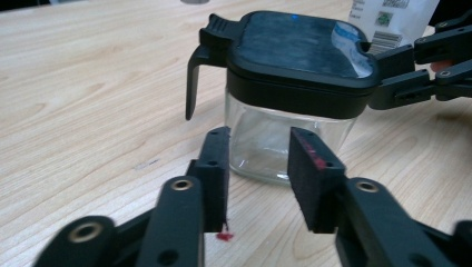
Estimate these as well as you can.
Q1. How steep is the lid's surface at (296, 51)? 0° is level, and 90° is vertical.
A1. 2 degrees.

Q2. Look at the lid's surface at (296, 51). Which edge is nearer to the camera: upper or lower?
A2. The lower edge.

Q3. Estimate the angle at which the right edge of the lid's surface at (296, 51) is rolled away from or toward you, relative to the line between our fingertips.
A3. Away from me by 3 degrees.

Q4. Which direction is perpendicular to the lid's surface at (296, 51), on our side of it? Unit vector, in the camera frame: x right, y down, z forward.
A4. [0.05, -0.66, -0.75]

